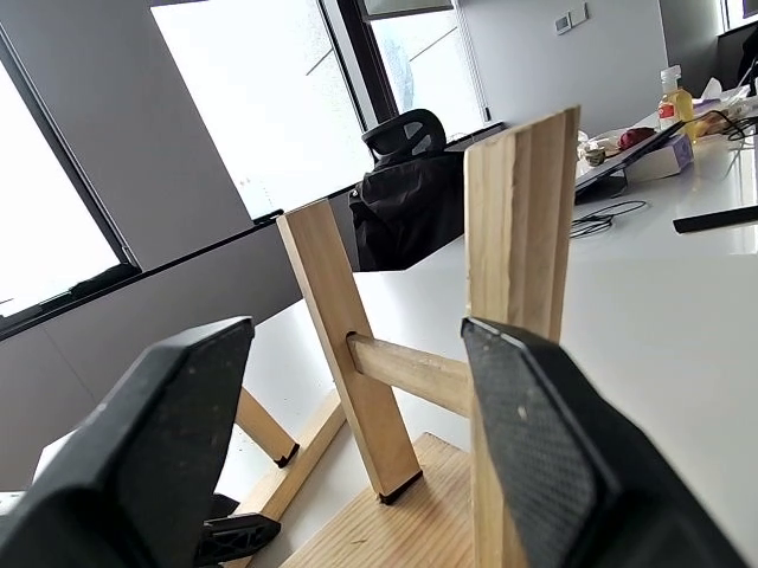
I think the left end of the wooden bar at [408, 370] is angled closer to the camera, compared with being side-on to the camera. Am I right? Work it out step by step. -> Ends: left [344, 347]; right [475, 395]
Axis, right to left (right, down, forward): [-0.59, -0.04, 0.81]
Result: No.
